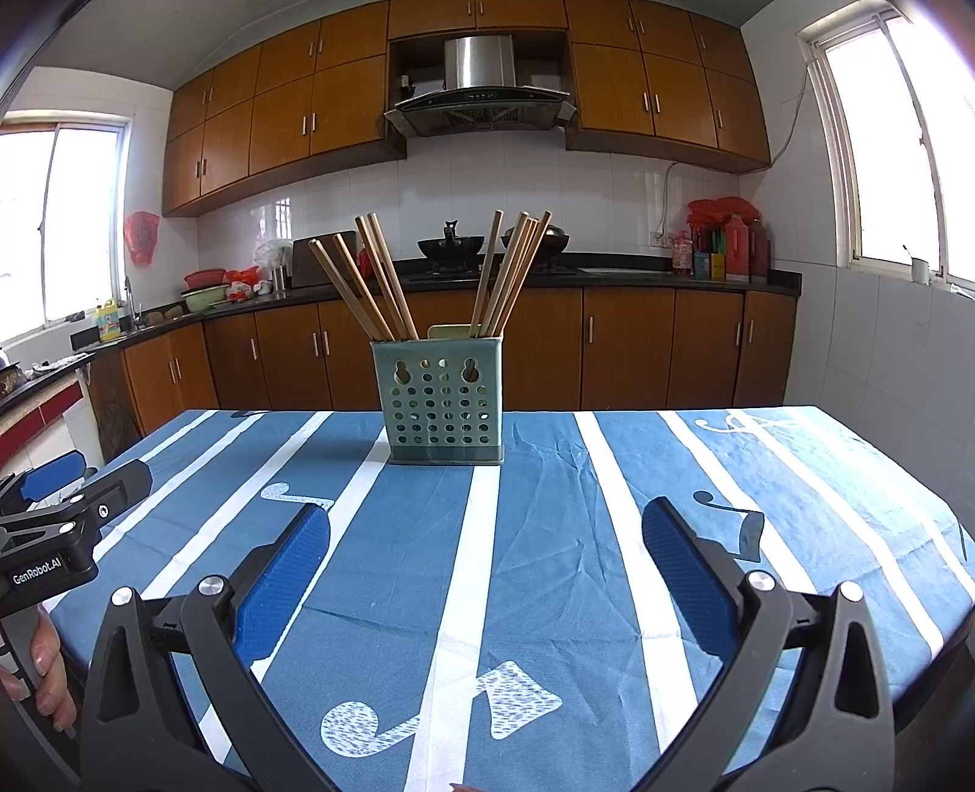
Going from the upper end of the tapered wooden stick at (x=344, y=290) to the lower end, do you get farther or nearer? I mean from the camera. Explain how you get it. Ends: lower (x=378, y=341); upper (x=311, y=239)
Axis, upper to lower (right, down, forward): [0.37, 0.67, 0.65]
Result: farther
